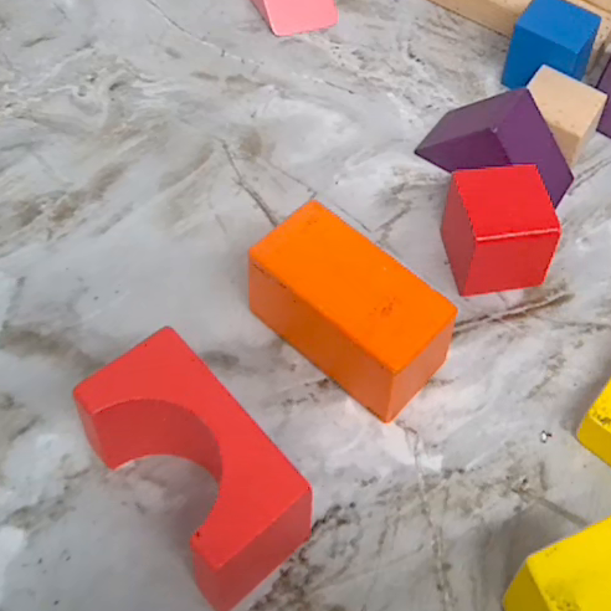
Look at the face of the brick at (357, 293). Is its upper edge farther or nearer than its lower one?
Farther
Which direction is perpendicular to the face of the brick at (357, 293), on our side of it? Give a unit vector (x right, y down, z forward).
[-0.04, -0.52, -0.85]
